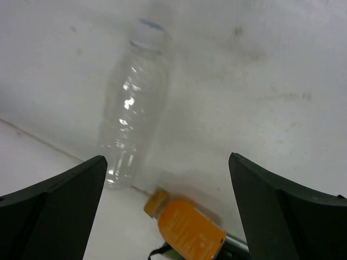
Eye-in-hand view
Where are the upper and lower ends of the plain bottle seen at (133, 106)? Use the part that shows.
(153, 21) and (115, 187)
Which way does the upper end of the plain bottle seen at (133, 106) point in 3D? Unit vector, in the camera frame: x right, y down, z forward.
[0.29, -0.82, -0.50]
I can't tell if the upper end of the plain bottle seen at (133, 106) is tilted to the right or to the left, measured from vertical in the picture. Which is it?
to the right
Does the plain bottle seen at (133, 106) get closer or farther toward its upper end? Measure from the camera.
closer
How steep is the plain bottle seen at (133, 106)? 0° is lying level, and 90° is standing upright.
0°
